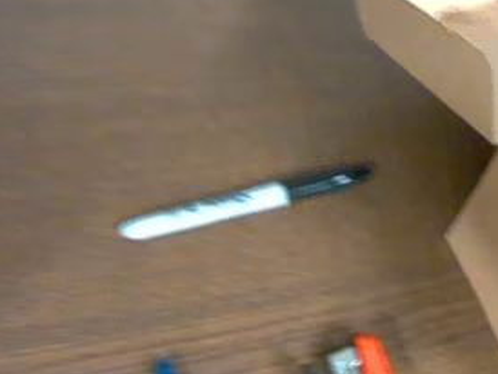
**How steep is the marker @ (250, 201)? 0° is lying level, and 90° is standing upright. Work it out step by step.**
Ends: right (372, 171); left (119, 234)
Axis, left to right (right, down, forward): x=0.97, y=-0.25, z=0.00
Up: x=-0.08, y=-0.45, z=-0.89
Result: 2 degrees

